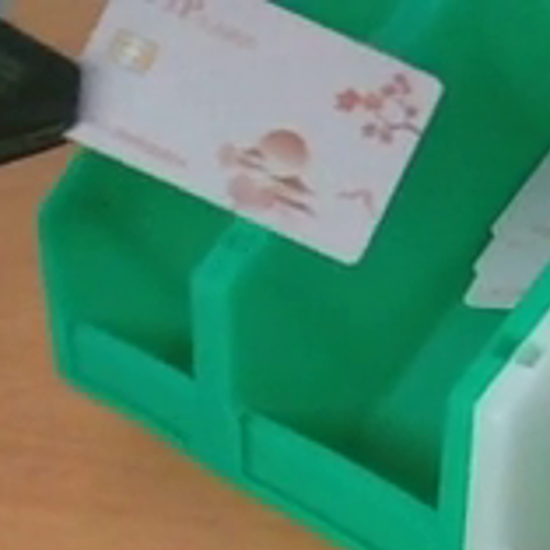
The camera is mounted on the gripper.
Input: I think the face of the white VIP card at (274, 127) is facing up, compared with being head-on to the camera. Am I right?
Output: yep
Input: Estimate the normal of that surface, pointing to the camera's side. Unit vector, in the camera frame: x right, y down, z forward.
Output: (0.11, -0.44, -0.89)
